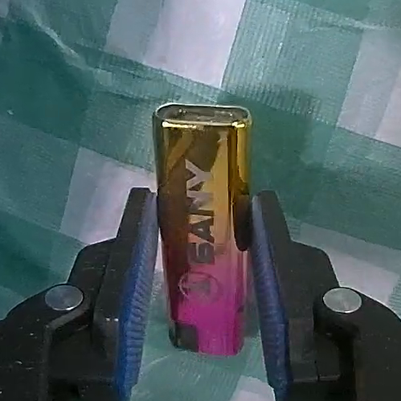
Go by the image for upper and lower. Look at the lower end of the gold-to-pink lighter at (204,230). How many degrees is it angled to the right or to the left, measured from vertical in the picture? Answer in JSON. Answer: {"direction": "right", "degrees": 4}
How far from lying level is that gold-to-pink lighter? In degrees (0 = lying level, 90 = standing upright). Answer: 9°
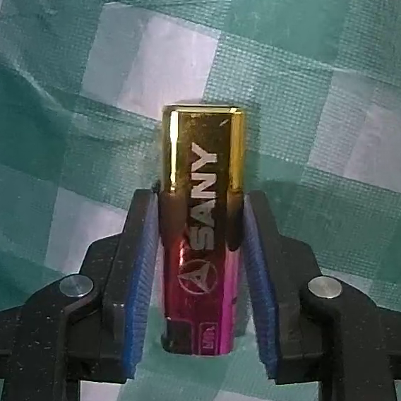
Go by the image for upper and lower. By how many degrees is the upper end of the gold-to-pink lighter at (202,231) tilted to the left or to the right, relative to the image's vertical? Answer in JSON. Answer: {"direction": "right", "degrees": 1}
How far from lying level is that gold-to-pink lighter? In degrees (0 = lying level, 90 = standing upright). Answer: 0°
